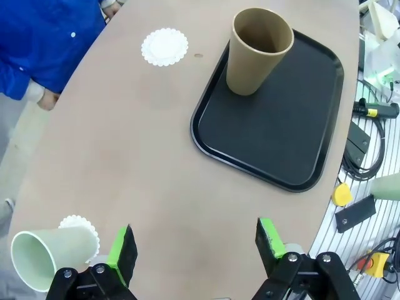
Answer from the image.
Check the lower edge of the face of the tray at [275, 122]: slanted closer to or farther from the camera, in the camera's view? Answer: closer to the camera
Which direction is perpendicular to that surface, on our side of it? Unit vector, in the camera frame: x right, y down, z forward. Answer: (0.02, -0.16, -0.99)
